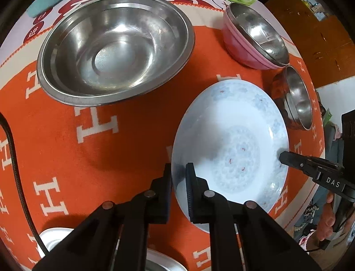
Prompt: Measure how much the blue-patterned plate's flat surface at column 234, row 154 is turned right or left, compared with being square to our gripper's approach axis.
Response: 16 degrees right

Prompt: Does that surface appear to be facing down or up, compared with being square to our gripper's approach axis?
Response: Up

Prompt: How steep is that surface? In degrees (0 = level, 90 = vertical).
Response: 2 degrees

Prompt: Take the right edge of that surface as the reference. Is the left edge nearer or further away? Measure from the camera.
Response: Nearer

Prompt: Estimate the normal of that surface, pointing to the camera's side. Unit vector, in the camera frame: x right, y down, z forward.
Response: [0.27, -0.05, -0.96]

